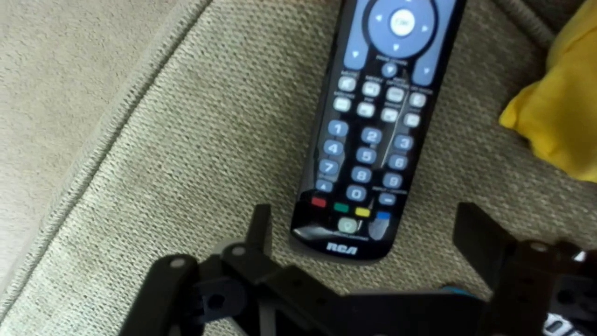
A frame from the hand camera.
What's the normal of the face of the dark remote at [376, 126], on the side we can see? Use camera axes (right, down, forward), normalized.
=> x=-0.08, y=0.21, z=-0.98
